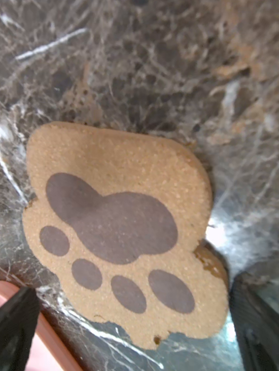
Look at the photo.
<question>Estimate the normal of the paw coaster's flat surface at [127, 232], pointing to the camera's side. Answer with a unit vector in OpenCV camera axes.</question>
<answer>(-0.39, 0.44, -0.81)</answer>
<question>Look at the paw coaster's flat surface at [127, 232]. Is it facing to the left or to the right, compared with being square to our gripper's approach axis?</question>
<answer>To the left.</answer>
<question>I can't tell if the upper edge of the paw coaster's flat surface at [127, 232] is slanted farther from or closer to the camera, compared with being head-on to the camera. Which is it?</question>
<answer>Closer to the camera.</answer>
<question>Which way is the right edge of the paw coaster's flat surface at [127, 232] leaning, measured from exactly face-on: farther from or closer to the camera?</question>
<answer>Closer to the camera.</answer>
